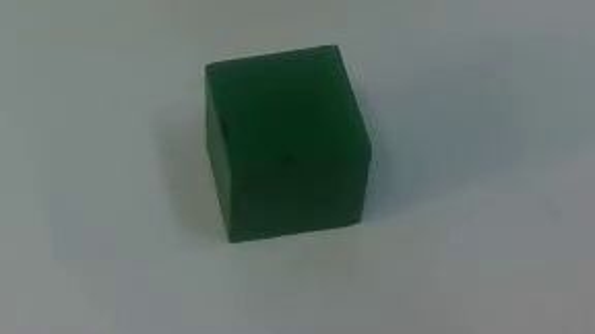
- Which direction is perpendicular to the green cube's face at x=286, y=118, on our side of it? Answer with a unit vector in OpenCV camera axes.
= (0.04, -0.57, -0.82)
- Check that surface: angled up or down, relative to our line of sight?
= Up
